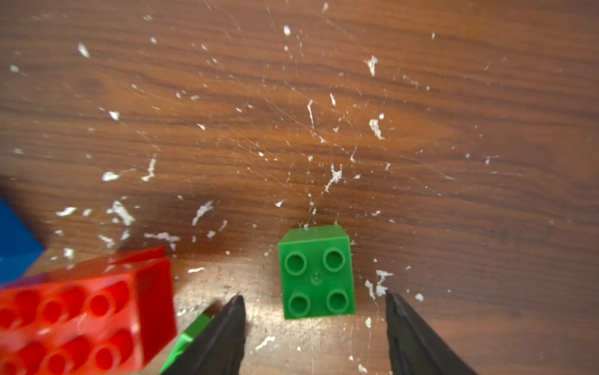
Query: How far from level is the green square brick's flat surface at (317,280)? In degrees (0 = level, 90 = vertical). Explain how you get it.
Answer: Normal (right, down, forward): [-0.09, -0.06, -0.99]
Up: [-0.08, -0.04, -1.00]
Result: 2°
